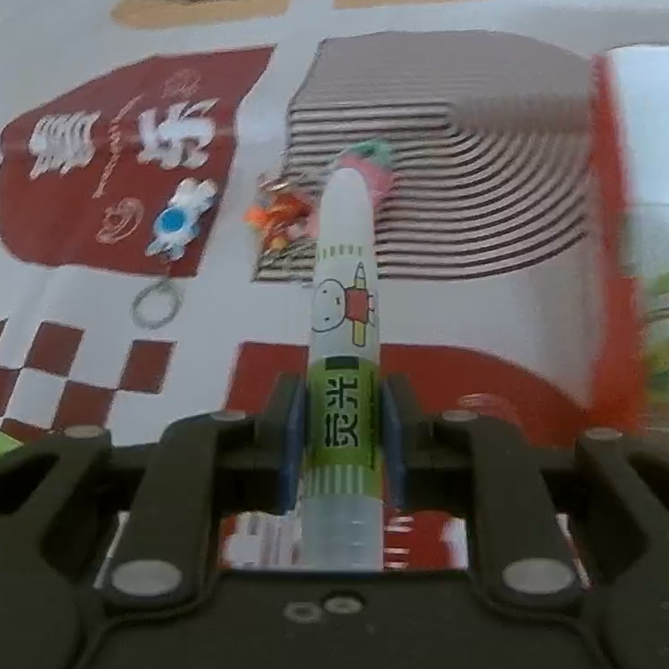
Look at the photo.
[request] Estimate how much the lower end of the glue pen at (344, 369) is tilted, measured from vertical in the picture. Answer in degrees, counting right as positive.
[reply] 1
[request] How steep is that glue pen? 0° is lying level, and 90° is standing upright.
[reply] 4 degrees
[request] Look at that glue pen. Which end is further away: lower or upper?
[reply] upper
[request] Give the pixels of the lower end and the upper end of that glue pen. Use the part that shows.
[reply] (346, 569) and (342, 167)
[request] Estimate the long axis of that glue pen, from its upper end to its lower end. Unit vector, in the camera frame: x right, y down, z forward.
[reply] (0.00, 0.85, -0.53)
